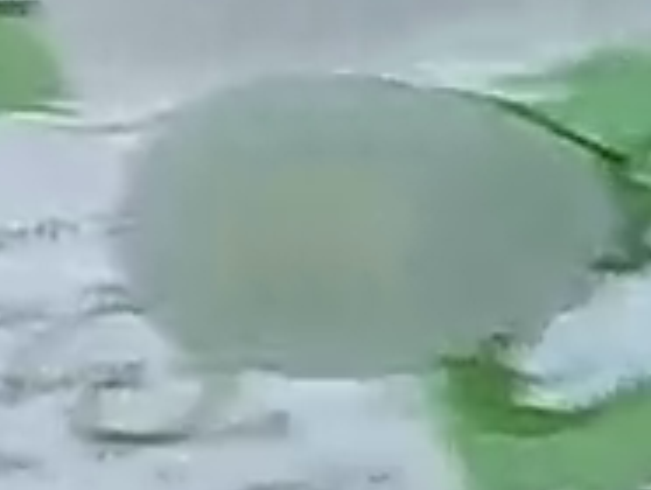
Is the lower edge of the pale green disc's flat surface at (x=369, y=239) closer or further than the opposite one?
Closer
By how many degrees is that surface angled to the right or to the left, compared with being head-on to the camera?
10° left
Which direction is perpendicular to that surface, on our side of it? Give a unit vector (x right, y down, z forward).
x=-0.15, y=-0.58, z=-0.80
